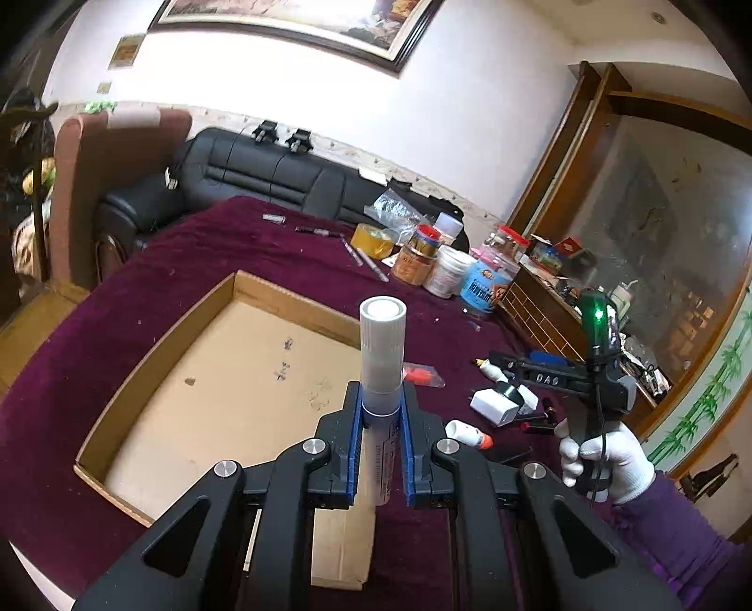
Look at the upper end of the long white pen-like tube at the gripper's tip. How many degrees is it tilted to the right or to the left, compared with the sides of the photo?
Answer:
right by 1°
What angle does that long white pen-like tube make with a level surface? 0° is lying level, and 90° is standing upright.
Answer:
65°
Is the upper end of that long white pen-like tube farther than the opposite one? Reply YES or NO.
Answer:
NO
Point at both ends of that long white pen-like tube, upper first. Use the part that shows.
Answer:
(383, 296) and (379, 505)
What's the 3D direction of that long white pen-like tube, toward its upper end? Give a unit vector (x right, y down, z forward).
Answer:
(0.00, -0.90, -0.44)
